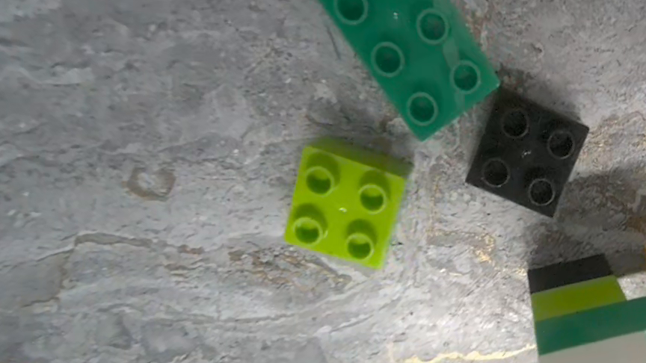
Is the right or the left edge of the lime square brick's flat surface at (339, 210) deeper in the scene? Left
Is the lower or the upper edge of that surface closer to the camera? Upper
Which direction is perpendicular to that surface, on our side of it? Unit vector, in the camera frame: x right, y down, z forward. (-0.31, 0.16, -0.94)
